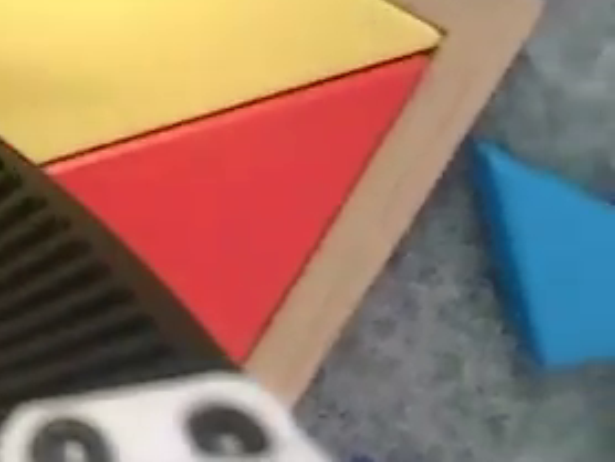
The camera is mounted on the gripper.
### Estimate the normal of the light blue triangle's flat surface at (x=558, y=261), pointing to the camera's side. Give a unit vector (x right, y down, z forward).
x=0.35, y=0.40, z=-0.85

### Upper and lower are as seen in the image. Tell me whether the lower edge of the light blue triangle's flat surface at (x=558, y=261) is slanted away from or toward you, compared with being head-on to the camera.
Away

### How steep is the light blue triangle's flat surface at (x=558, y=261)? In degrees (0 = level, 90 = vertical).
3°

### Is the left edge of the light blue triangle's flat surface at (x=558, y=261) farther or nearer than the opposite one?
Nearer

